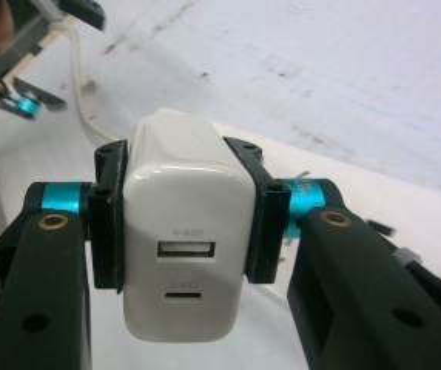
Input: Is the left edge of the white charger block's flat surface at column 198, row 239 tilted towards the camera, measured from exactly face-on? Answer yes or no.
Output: Yes.
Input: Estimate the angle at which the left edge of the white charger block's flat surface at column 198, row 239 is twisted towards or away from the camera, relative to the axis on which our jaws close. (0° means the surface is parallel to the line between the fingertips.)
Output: 1° away.
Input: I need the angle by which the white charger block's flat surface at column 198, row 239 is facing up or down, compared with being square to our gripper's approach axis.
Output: 3° down.
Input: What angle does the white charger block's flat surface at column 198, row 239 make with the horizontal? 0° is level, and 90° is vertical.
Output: 58°.
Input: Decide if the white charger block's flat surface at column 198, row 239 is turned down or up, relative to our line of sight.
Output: Down.
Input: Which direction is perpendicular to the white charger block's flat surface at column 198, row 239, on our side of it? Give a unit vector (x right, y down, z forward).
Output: (0.19, 0.36, -0.91)
